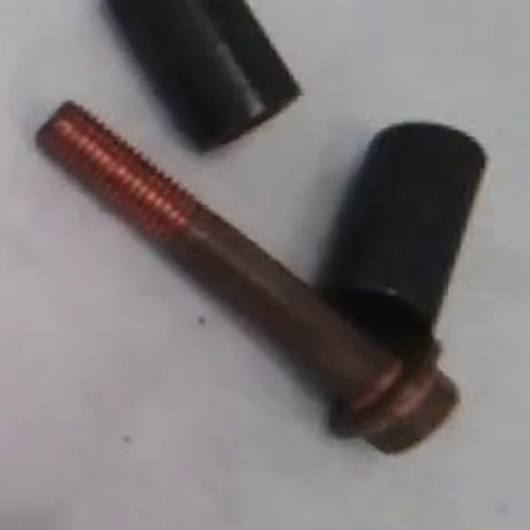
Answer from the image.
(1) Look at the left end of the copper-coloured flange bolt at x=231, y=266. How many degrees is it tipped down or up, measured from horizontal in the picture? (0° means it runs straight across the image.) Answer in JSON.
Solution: {"direction": "up", "degrees": 40}
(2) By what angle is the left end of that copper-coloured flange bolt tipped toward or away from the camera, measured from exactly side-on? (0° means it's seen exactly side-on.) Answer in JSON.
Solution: {"direction": "toward", "degrees": 8}
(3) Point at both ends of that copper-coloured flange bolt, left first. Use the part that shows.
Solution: x=51, y=116 and x=431, y=433
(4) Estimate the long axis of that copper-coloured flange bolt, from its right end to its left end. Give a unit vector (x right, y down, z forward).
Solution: [-0.73, -0.66, -0.15]
